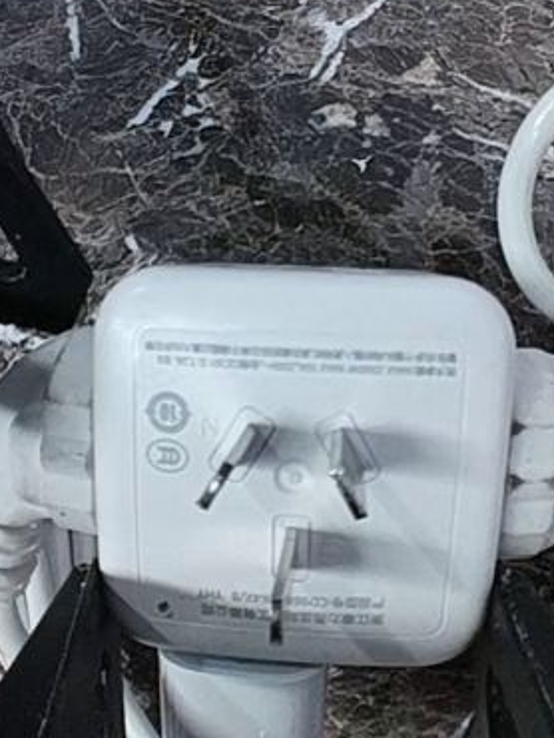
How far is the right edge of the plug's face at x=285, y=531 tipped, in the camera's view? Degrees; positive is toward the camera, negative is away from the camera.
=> 5
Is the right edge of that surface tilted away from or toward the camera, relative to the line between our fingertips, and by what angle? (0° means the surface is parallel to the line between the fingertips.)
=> Toward the camera by 1°.
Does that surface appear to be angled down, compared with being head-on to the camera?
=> Yes.
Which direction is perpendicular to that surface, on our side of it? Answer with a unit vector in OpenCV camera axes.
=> (-0.10, 0.14, -0.98)
